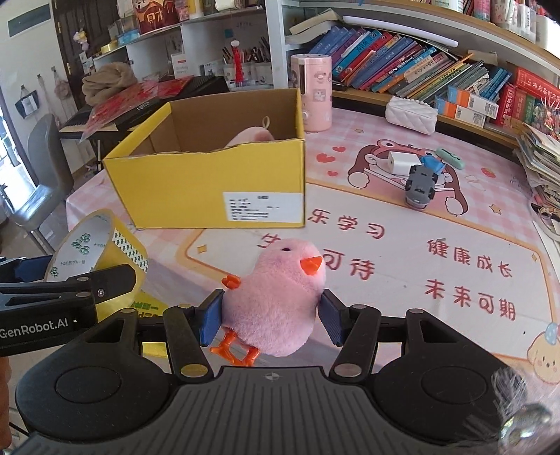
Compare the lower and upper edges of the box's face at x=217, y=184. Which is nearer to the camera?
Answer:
upper
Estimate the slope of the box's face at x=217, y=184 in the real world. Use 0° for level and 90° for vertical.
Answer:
90°
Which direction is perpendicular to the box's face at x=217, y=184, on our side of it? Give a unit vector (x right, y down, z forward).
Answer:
(-0.04, 0.70, -0.71)
